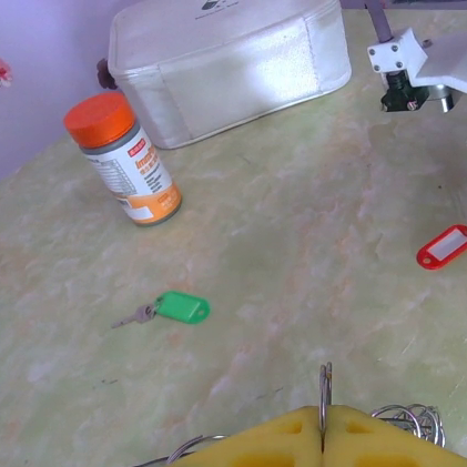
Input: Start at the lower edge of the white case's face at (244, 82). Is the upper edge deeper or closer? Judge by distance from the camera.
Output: Closer
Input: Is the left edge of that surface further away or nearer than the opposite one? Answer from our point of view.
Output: Nearer
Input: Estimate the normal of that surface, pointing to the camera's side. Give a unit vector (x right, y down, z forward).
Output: x=0.16, y=0.62, z=-0.77
